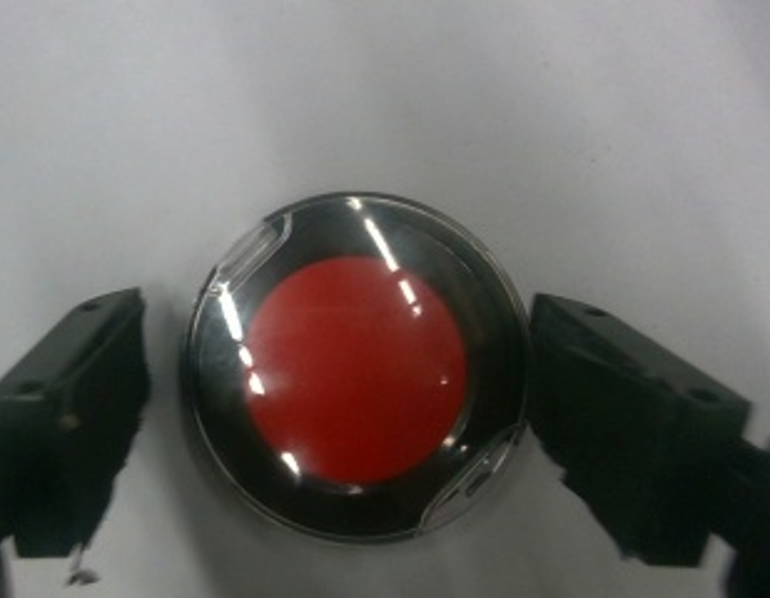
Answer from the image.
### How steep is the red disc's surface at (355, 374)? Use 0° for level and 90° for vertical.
2°.

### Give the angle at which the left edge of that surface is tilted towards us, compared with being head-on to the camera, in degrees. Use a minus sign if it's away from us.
8

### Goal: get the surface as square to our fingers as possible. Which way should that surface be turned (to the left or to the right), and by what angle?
Turn it to the right by 1°.

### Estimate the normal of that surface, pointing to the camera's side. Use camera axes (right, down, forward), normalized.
(0.19, -0.05, -0.98)

